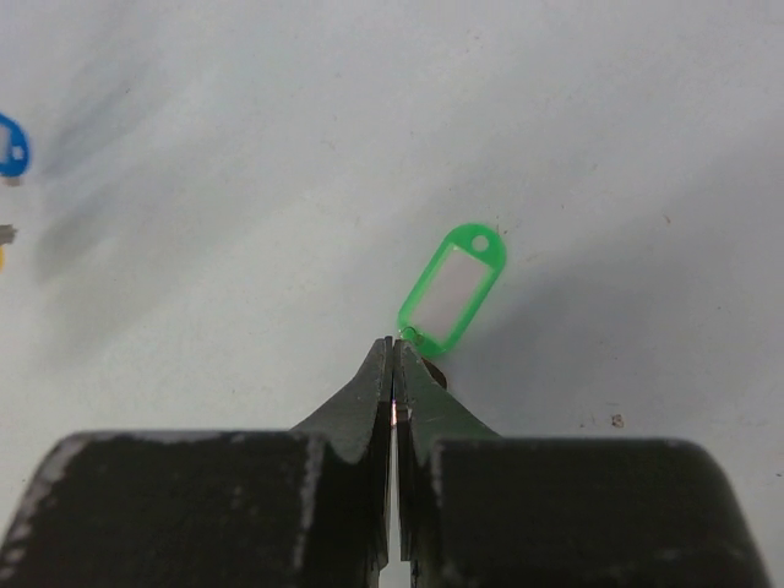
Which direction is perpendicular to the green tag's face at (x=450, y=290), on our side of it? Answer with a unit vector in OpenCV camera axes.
x=-0.17, y=-0.18, z=-0.97

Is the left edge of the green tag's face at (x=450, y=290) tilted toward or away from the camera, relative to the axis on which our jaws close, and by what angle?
Away by 9 degrees.

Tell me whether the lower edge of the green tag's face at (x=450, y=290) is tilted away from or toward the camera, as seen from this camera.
Toward.

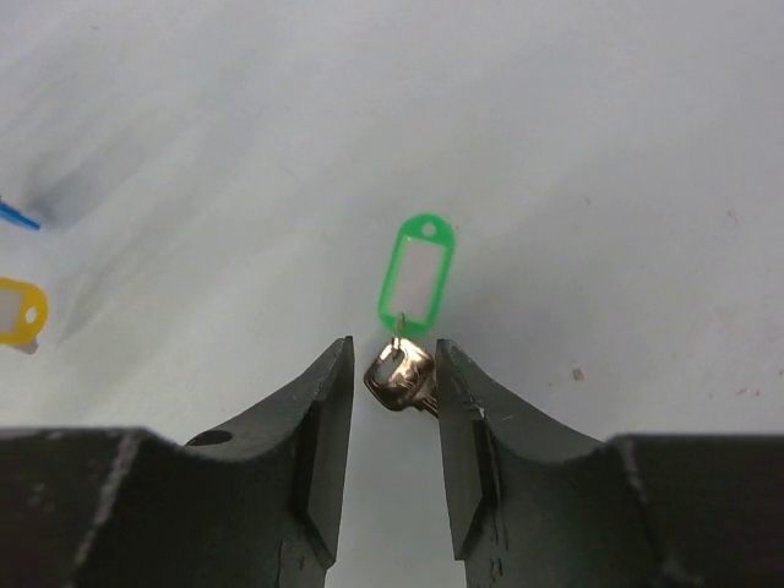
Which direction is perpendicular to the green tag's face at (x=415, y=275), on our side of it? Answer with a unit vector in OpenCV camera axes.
x=-0.07, y=-0.25, z=-0.97

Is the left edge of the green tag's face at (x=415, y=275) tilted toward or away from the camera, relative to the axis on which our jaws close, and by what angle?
Away by 3 degrees.

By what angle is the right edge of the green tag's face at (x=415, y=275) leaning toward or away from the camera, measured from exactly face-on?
Toward by 1 degree.

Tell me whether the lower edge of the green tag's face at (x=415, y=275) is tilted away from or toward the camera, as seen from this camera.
Toward.

